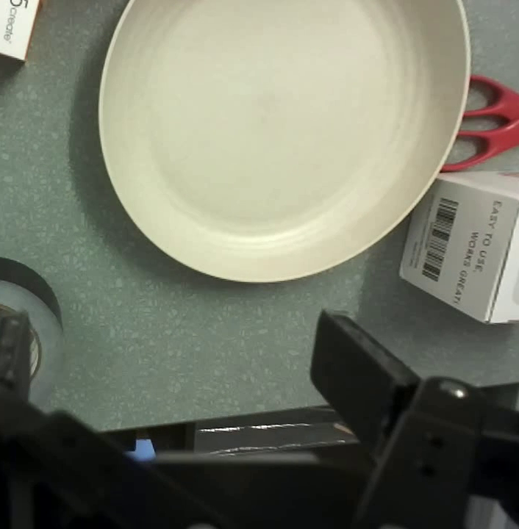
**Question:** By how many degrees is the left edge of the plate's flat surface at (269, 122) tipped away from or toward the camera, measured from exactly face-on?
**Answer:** 24 degrees toward

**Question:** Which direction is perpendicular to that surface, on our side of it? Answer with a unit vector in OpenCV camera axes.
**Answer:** x=0.38, y=0.31, z=-0.87

